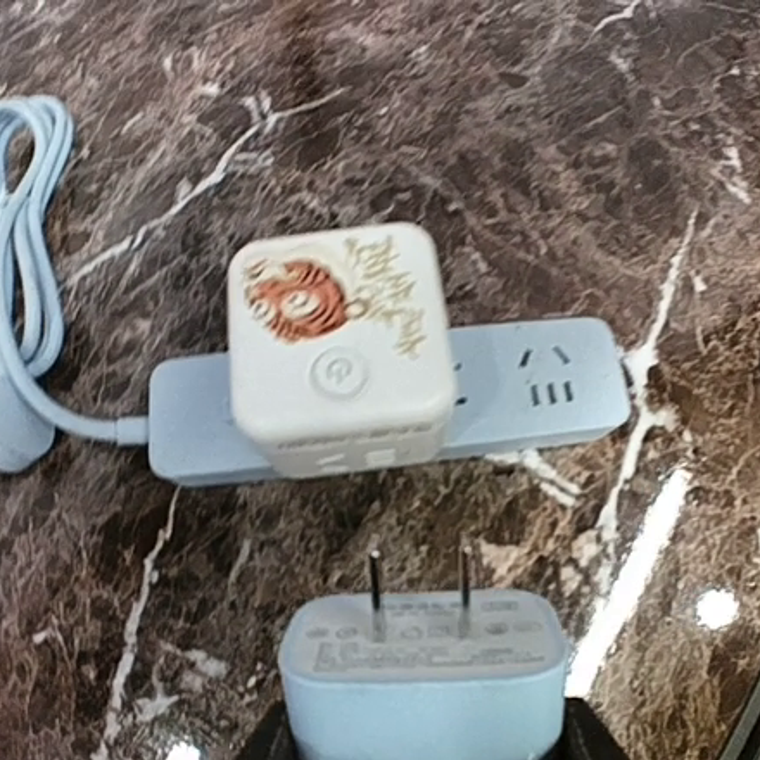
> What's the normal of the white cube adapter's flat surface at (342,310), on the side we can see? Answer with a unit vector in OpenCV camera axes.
x=-0.03, y=-0.33, z=-0.94
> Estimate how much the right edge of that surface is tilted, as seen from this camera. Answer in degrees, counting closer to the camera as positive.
5
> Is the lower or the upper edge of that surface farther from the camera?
the upper edge
